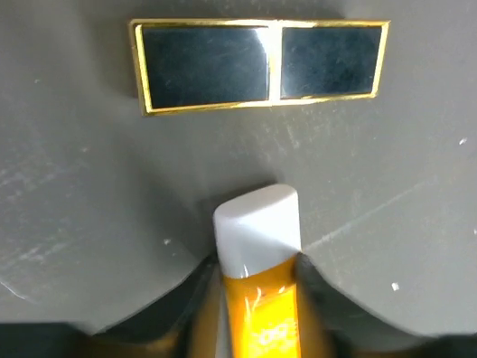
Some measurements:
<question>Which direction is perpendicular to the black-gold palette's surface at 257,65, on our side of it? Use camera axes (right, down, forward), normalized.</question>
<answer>[0.33, 0.39, -0.86]</answer>
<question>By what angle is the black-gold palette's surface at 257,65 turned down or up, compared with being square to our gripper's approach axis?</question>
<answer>Up by 18°</answer>
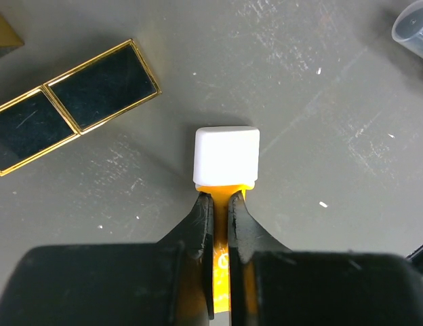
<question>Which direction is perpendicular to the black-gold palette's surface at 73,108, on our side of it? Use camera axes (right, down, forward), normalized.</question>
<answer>[0.19, 0.42, -0.89]</answer>
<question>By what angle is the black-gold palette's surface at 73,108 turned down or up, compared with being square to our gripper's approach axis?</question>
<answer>Up by 24°</answer>
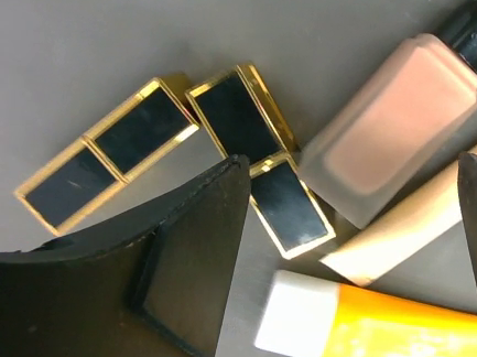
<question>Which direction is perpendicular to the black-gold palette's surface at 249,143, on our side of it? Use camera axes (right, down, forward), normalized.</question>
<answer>[-0.22, 0.33, -0.92]</answer>
